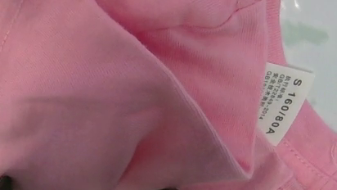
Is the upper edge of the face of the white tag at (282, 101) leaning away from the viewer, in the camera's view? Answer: nope
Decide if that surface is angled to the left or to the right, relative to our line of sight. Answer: right
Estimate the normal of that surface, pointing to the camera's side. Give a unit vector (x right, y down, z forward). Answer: [0.17, 0.33, -0.93]
